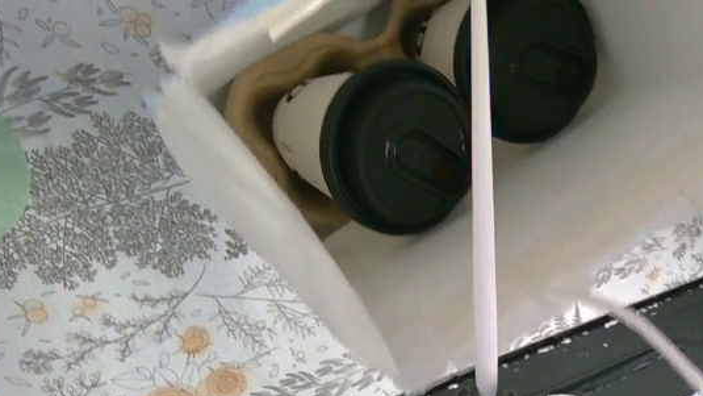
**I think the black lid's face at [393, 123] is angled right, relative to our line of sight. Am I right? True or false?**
true

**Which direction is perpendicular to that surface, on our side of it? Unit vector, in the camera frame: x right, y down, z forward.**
(0.41, 0.17, -0.90)

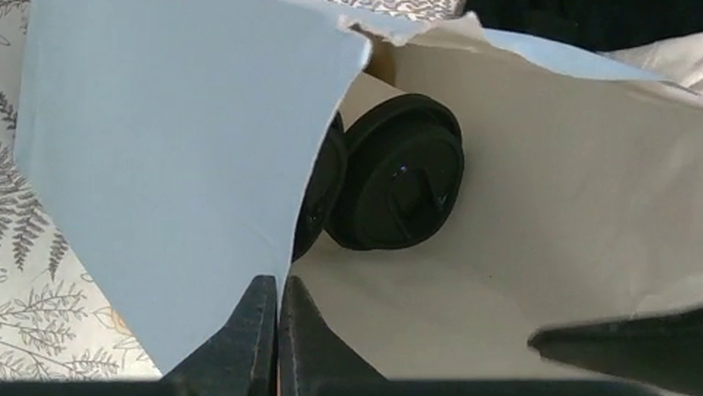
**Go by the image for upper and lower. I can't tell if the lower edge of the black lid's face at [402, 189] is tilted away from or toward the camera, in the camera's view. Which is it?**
away from the camera

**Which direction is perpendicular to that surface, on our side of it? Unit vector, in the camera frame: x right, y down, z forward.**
(0.47, 0.45, -0.76)

